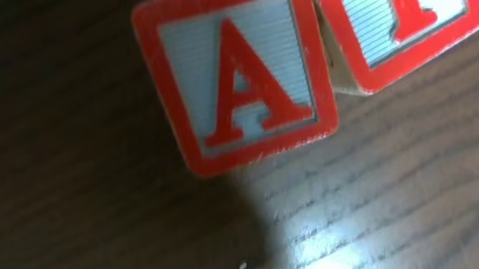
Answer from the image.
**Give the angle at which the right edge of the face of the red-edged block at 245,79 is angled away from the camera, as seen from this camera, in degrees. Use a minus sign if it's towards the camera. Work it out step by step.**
Normal (right, down, forward): [0.10, 0.12, -0.99]
Result: 7

